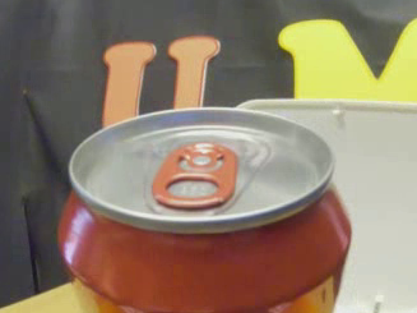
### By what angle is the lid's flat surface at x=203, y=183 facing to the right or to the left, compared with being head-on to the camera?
4° left

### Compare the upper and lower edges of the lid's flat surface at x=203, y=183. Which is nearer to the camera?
lower

